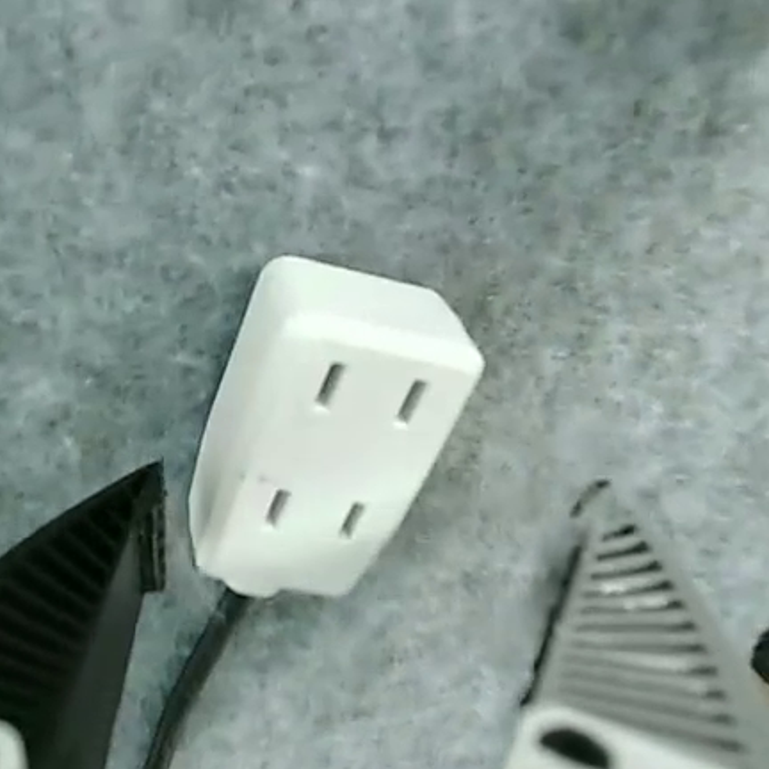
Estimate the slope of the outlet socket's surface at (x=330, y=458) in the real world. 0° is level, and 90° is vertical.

4 degrees.

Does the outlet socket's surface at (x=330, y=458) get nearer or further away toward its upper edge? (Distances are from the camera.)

Nearer.

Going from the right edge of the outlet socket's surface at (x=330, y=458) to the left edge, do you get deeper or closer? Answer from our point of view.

Closer.

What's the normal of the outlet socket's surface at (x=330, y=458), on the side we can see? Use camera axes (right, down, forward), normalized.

x=0.24, y=0.53, z=-0.81

